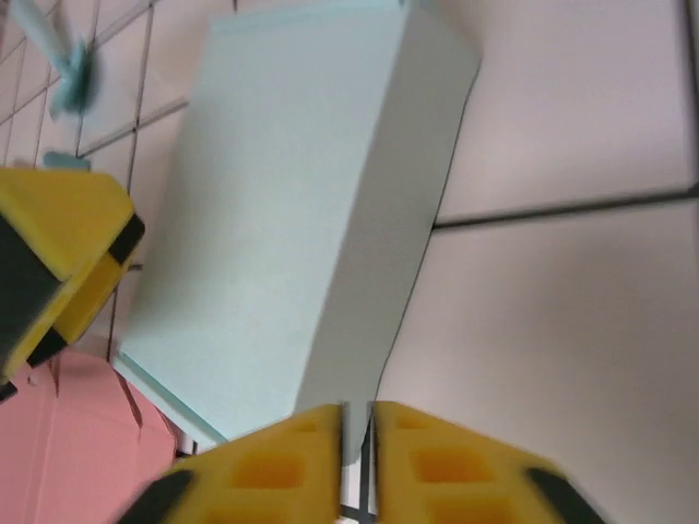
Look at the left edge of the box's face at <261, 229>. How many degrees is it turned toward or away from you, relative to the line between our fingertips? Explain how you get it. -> Normal (right, down, forward): (-0.58, -0.11, -0.81)
Line between the fingertips: (1.00, -0.02, -0.01)
Result: away by 35°
